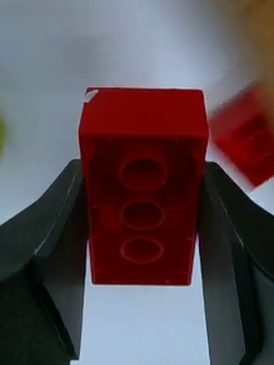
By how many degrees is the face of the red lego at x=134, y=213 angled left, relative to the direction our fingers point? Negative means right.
0
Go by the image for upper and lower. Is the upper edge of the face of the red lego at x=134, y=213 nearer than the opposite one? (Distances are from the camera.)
Yes
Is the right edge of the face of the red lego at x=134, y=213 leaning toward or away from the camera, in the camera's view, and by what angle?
Toward the camera by 1 degree
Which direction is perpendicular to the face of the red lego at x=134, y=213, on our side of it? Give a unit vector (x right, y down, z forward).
x=-0.01, y=0.68, z=-0.74
